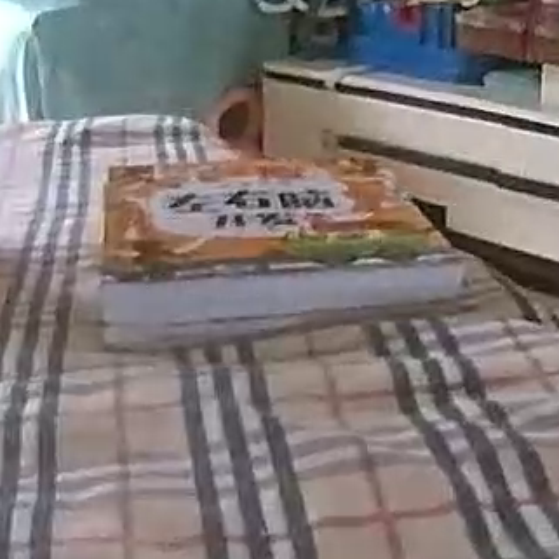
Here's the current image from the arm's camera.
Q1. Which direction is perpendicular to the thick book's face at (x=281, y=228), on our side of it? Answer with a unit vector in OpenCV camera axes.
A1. x=0.00, y=-0.92, z=-0.39

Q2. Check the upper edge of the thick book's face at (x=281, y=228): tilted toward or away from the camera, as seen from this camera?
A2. Away

